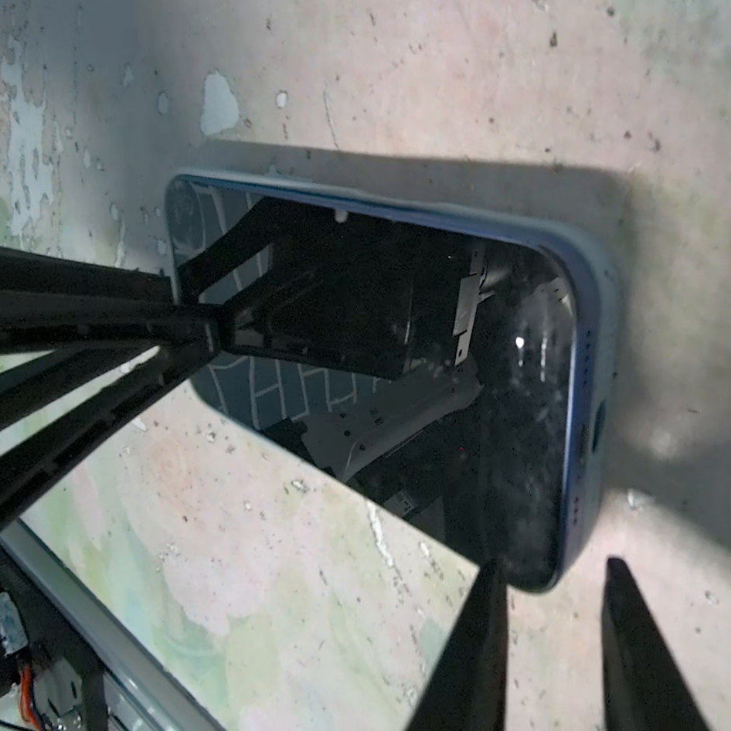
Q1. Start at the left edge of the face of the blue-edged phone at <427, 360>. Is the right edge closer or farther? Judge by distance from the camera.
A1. Closer

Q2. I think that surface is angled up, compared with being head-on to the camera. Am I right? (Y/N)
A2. N

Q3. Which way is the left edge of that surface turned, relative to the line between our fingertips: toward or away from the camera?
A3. Away from the camera

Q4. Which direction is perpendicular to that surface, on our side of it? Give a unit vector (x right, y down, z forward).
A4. [-0.70, 0.26, -0.66]

